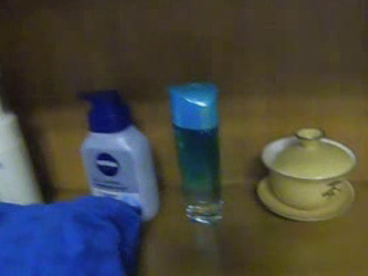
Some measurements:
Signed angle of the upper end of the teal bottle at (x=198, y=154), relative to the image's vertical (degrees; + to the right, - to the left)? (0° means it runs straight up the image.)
-5

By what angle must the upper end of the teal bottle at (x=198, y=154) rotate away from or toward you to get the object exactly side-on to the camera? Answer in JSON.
{"turn": "away", "degrees": 32}

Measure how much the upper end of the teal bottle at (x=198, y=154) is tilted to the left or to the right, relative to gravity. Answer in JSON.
{"direction": "right", "degrees": 1}

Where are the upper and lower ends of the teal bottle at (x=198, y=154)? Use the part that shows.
(x=192, y=83) and (x=205, y=225)

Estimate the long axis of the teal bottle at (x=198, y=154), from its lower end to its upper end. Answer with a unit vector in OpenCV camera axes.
x=-0.08, y=-0.88, z=-0.48

